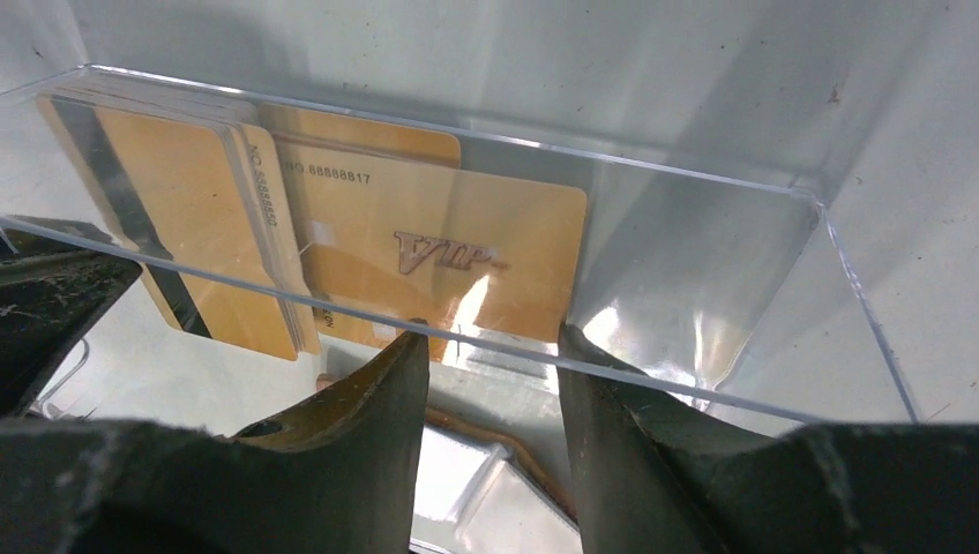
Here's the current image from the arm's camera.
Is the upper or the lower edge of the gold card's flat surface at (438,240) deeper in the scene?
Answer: lower
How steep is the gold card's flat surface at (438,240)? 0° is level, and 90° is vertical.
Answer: 9°
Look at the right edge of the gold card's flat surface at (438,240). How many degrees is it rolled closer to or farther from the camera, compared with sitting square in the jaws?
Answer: closer by 11°
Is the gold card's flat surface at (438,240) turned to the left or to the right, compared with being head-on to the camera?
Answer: left
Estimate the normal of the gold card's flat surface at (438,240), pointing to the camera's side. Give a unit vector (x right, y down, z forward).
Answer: [-0.20, 0.54, -0.82]
